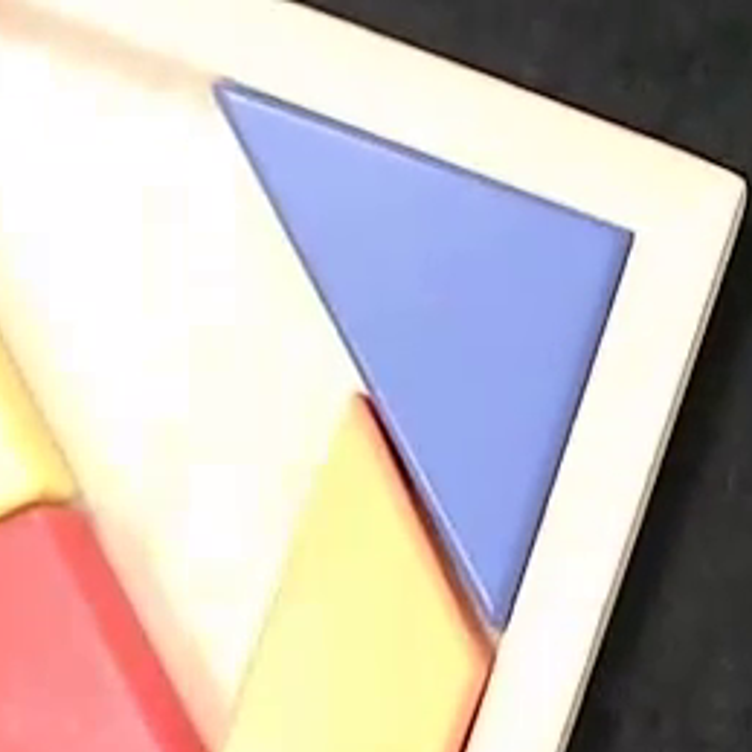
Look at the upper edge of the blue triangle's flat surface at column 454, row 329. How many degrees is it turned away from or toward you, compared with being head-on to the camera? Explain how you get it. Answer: Normal (right, down, forward): (-0.28, -0.15, -0.95)
Result: away by 11 deg
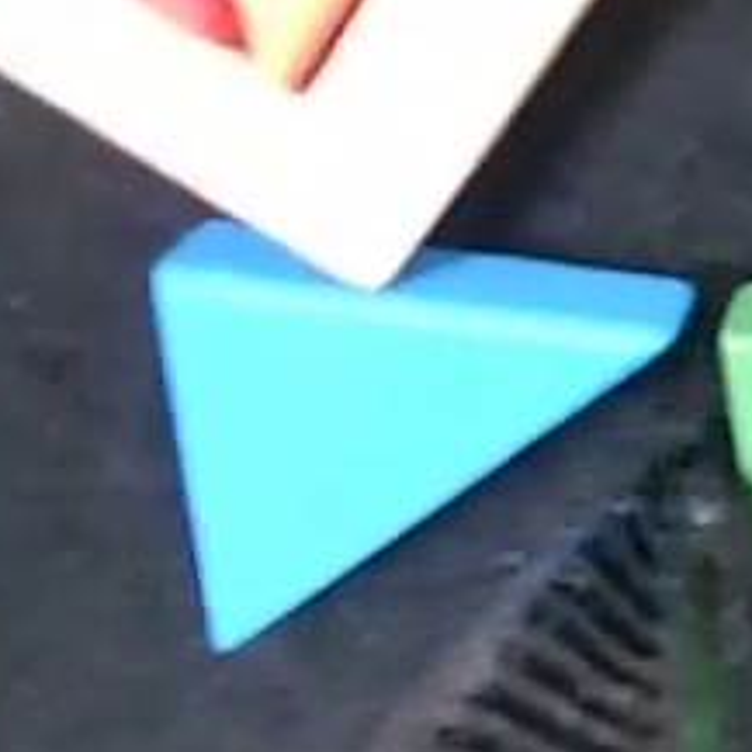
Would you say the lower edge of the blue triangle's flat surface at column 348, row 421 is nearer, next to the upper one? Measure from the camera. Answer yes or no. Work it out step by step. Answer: Normal (right, down, forward): (-0.35, 0.54, -0.76)
Result: no
